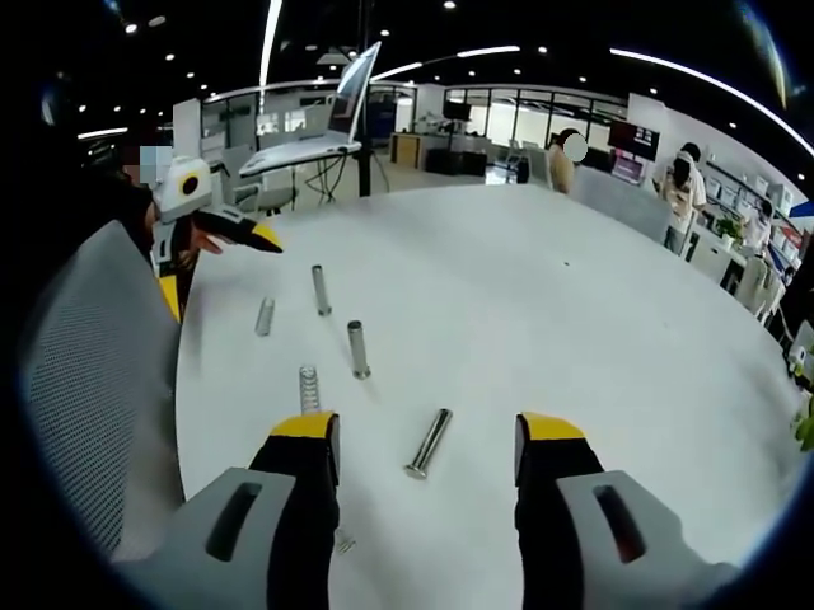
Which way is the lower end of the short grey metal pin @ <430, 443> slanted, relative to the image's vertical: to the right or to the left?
Left.
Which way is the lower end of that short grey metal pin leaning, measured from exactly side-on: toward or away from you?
Toward.
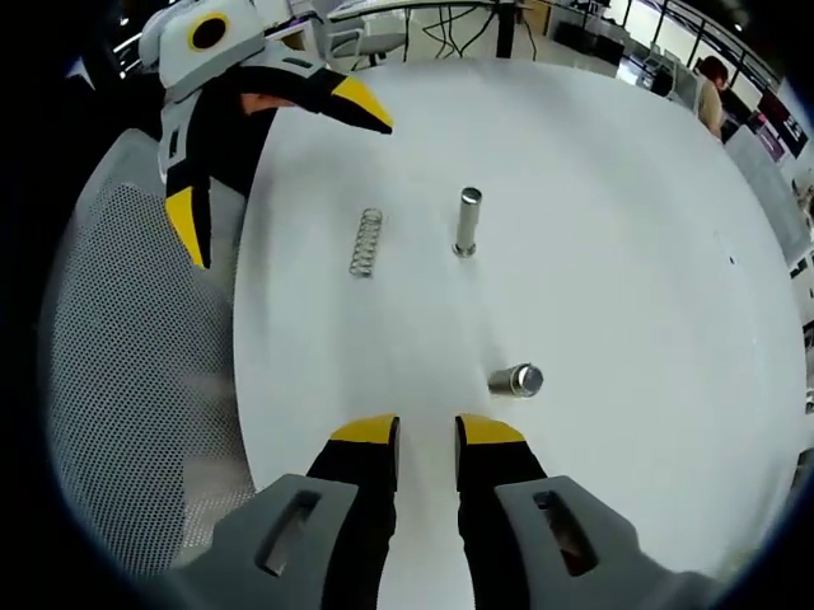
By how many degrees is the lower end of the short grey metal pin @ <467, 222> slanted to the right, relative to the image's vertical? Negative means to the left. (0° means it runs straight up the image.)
-8
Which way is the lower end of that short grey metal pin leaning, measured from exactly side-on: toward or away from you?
Away.
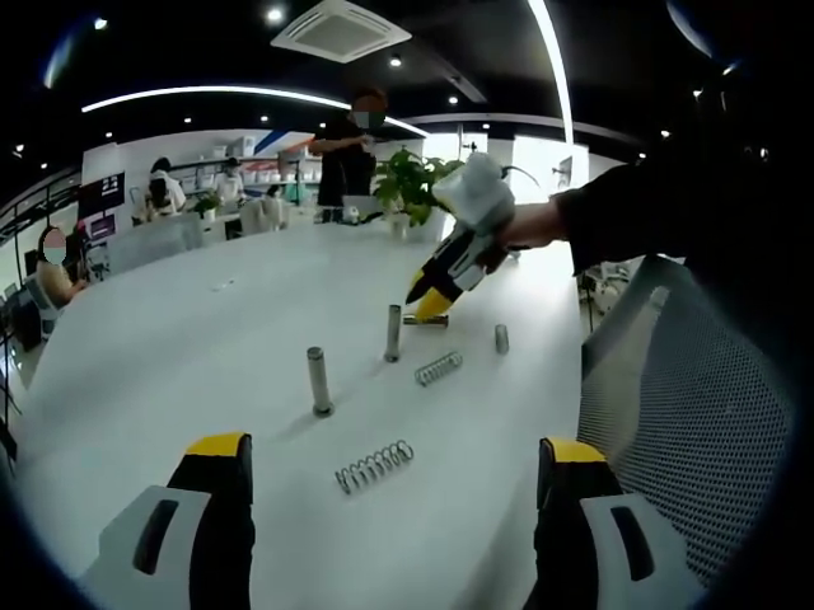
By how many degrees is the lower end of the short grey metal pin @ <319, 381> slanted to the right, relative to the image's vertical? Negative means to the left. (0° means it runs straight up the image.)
8
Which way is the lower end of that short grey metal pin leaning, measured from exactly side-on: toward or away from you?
Away.
